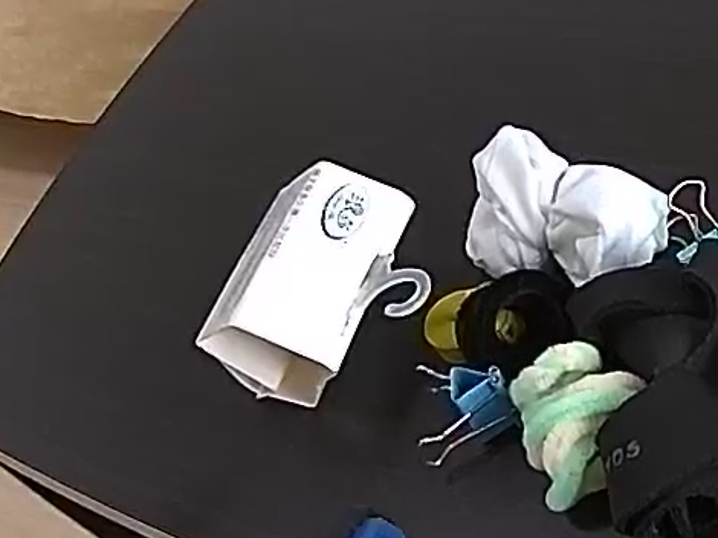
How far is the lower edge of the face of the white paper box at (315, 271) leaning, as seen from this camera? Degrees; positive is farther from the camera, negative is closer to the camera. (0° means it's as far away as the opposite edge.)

-27

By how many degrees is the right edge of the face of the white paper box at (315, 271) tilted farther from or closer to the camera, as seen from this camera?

3 degrees farther

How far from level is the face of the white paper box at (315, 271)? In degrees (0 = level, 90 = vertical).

32 degrees

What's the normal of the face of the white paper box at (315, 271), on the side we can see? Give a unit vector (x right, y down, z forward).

(0.09, -0.46, -0.88)

